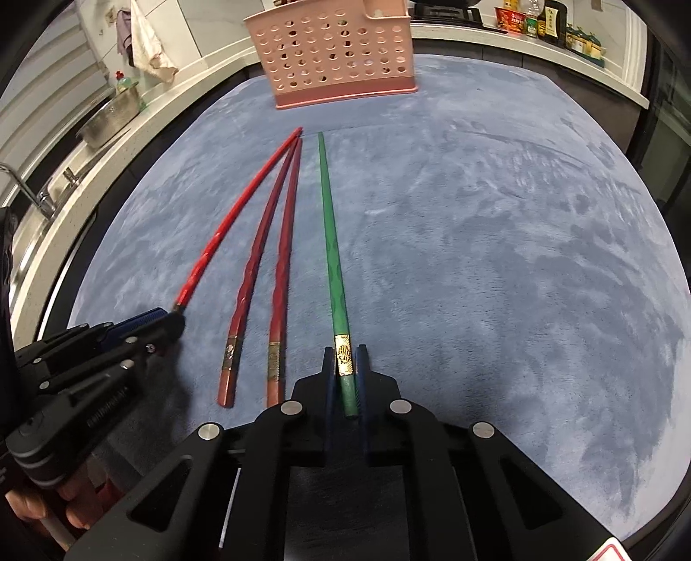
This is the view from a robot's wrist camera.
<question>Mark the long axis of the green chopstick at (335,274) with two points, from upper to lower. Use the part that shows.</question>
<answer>(320,132) and (351,417)</answer>
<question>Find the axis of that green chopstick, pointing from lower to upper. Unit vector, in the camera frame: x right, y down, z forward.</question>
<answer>(-0.11, -0.85, 0.52)</answer>
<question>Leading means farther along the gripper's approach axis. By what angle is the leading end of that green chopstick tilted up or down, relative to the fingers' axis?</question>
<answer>46 degrees up</answer>
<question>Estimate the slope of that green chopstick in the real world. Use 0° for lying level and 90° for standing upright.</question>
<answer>0 degrees</answer>
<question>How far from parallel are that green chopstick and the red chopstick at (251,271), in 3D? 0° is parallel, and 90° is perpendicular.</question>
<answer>10 degrees</answer>
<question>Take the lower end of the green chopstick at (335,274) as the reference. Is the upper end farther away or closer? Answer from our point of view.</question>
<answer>farther away</answer>
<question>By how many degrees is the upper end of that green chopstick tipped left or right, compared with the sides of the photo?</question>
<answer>6 degrees left</answer>
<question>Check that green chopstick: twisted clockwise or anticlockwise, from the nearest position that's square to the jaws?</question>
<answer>anticlockwise</answer>
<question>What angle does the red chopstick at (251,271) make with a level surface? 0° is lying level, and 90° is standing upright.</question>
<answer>1 degree</answer>
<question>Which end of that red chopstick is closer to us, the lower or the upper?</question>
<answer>lower</answer>
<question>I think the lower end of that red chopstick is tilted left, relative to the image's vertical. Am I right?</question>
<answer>yes</answer>
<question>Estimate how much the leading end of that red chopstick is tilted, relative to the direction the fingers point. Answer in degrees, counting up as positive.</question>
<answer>47</answer>
